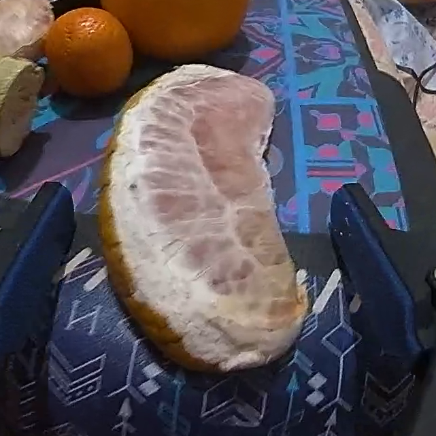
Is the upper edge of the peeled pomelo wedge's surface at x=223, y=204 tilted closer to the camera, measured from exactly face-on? No
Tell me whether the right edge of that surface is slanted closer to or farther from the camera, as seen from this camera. Farther from the camera
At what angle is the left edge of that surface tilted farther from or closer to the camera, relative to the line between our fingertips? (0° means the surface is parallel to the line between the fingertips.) Closer to the camera by 19 deg
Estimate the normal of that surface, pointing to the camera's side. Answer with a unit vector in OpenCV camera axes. x=0.36, y=-0.54, z=-0.76
